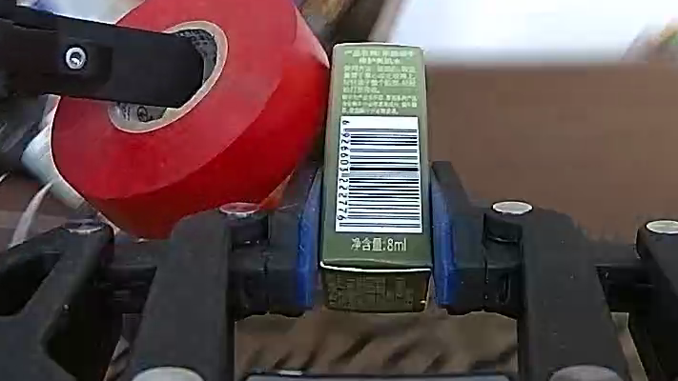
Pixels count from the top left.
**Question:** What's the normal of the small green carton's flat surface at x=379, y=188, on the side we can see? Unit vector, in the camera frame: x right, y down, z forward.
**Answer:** [-0.10, -0.62, -0.78]

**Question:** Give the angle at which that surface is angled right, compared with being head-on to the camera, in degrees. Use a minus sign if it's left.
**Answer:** -5

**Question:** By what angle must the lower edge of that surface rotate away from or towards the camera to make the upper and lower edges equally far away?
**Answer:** turn it away from the camera by 38°

